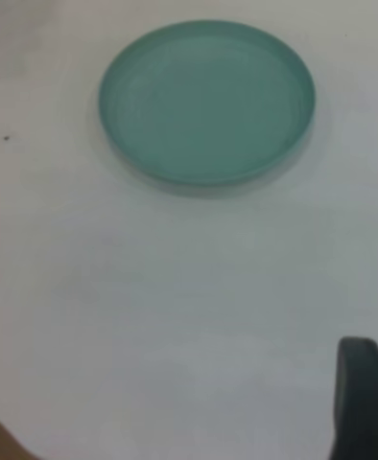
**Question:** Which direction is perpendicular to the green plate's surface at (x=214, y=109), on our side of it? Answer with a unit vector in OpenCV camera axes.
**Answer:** x=-0.05, y=-0.48, z=-0.88

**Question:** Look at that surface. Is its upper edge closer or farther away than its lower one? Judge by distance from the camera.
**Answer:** Farther away.

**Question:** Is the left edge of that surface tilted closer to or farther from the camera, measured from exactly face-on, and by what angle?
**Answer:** 0 degrees.

